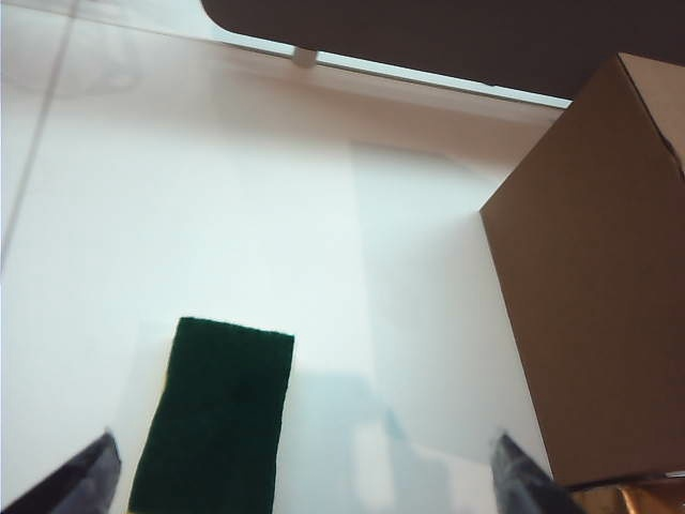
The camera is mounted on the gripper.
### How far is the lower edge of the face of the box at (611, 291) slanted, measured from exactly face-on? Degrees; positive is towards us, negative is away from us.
3

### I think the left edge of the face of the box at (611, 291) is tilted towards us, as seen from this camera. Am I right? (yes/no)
no

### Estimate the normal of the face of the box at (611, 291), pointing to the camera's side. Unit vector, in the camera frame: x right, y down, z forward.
x=-0.96, y=-0.07, z=-0.28

